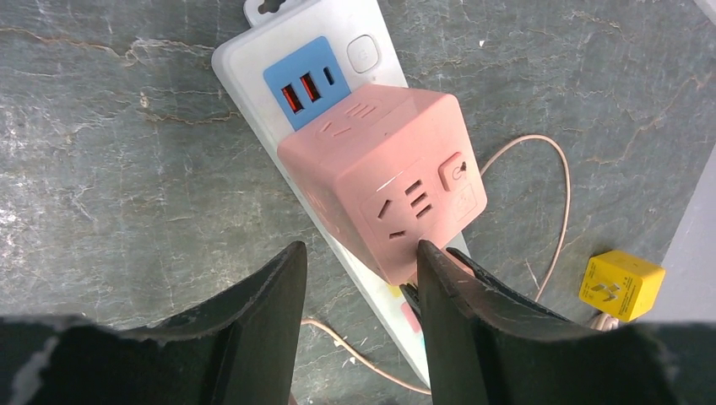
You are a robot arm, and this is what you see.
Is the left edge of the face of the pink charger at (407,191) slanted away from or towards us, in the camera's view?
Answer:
towards
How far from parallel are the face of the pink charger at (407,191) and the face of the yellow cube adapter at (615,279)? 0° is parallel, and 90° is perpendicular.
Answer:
85 deg
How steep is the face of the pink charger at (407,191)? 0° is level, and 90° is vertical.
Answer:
3 deg
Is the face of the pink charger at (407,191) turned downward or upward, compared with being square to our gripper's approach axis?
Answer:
up
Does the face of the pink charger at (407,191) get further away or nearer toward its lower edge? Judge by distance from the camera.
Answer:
further away
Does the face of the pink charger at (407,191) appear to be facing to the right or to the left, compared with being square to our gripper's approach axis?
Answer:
right
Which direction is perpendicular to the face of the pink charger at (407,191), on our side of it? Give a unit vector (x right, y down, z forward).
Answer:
[0.46, 0.30, -0.84]
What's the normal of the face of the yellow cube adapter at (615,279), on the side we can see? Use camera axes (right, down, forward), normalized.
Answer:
[-0.84, 0.09, -0.53]
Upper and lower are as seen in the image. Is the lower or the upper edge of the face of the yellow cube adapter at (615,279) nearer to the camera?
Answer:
upper
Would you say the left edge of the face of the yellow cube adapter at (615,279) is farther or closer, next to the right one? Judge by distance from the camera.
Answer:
farther
